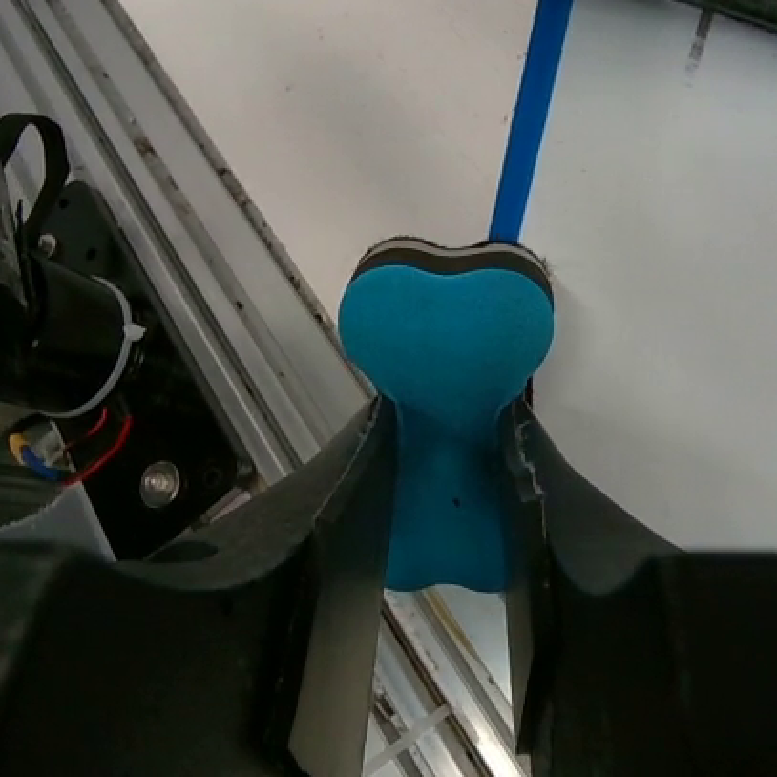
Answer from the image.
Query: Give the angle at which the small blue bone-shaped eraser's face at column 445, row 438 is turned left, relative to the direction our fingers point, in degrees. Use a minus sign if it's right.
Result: 1
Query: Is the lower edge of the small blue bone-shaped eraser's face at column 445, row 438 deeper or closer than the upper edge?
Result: Deeper
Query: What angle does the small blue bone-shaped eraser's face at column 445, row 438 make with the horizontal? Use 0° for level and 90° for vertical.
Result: 42°
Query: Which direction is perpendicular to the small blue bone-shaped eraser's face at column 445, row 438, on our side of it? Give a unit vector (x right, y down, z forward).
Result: (-0.13, 0.44, -0.89)
